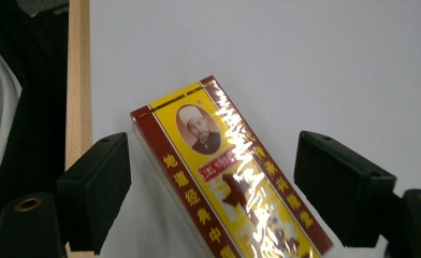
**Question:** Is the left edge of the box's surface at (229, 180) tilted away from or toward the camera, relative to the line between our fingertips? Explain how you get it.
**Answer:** Normal (right, down, forward): [0.23, -0.33, -0.91]
Line between the fingertips: [1.00, 0.01, 0.08]
Result: Toward.

